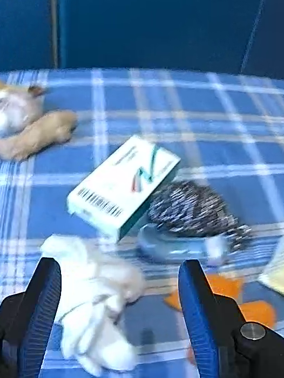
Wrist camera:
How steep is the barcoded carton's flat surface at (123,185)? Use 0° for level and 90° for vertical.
1°
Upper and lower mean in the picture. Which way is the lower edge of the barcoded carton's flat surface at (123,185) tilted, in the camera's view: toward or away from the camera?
Toward
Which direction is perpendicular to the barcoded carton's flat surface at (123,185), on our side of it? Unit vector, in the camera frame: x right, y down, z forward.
[0.10, -0.63, -0.77]
